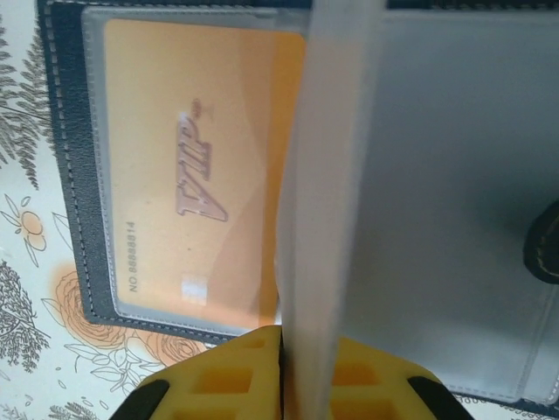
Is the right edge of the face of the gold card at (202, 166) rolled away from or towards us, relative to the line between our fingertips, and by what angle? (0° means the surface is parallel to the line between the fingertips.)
Towards by 12°.
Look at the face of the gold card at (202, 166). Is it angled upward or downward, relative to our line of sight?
Down.
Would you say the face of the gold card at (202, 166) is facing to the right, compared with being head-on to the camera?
No.
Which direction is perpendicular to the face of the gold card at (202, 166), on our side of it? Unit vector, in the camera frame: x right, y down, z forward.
[-0.20, 0.27, -0.94]
